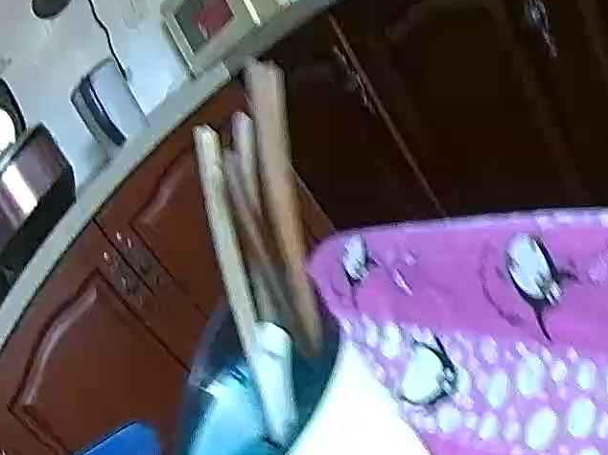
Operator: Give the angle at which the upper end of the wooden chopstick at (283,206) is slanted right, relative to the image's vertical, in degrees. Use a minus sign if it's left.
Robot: -10
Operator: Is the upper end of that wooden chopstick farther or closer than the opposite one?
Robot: Closer.
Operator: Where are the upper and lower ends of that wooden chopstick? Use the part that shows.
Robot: (266,58) and (316,352)
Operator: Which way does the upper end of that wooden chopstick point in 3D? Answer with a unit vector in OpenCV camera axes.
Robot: (-0.23, -0.95, -0.21)
